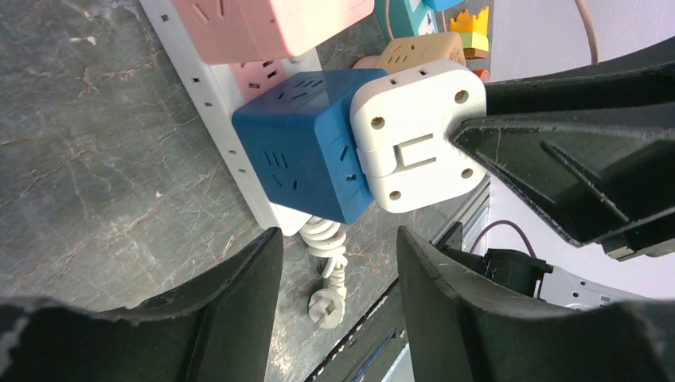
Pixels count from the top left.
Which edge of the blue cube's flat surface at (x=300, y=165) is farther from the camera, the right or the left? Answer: Left
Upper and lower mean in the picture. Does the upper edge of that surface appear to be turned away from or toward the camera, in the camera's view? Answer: Toward
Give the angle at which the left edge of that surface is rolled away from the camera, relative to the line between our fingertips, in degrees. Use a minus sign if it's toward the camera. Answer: 36
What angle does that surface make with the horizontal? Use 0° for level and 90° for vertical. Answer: 87°
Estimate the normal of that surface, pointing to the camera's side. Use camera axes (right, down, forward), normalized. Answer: x=-0.60, y=0.56, z=-0.57
